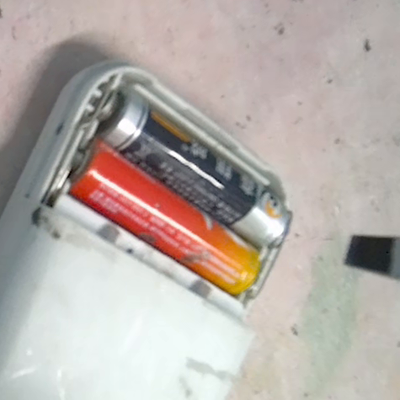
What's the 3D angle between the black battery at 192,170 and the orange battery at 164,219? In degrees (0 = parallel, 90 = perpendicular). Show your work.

Ends: left 107,111; right 286,234
Axis, right to left (right, down, forward): (-0.67, -0.45, -0.59)
Other ends: right 256,278; left 80,166
Other axis, left to right: (0.66, 0.45, 0.60)
Result: 1 deg.

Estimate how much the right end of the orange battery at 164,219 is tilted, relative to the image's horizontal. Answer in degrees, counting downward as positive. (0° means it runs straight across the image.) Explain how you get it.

Ends: right 256,278; left 80,166
Result: 33

